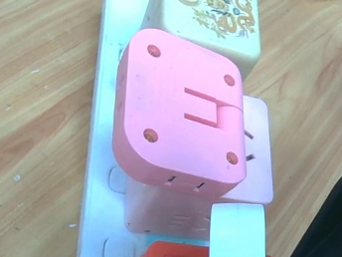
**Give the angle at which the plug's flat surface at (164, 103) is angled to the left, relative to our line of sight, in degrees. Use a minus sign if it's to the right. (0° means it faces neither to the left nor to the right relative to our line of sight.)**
-25

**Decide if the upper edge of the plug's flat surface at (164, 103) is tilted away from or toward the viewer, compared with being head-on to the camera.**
Away from the viewer.

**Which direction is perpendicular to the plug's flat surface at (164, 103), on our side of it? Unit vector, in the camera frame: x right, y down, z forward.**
x=0.38, y=-0.47, z=-0.80

